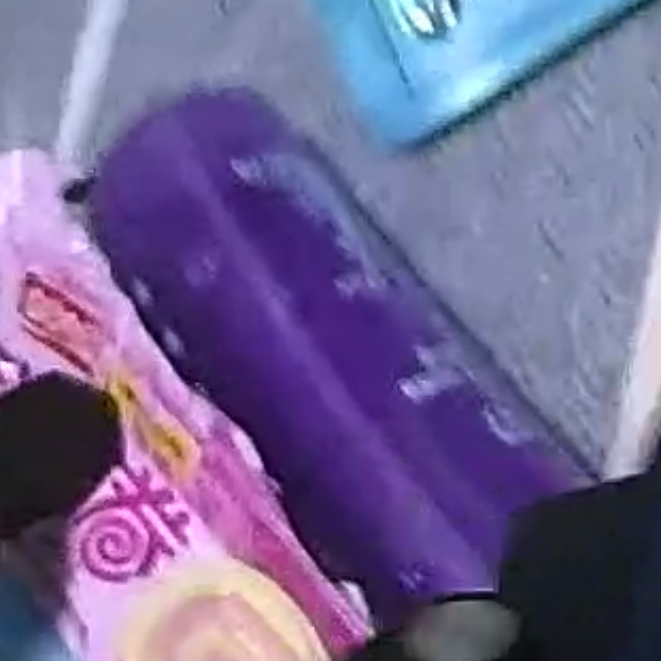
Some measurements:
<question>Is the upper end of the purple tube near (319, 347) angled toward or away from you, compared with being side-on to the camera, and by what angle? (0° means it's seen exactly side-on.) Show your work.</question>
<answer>Ends: upper (152, 108); lower (504, 572)
Axis, lower to upper (right, down, forward): [-0.54, -0.69, 0.47]
Result: Away from me by 30 deg</answer>
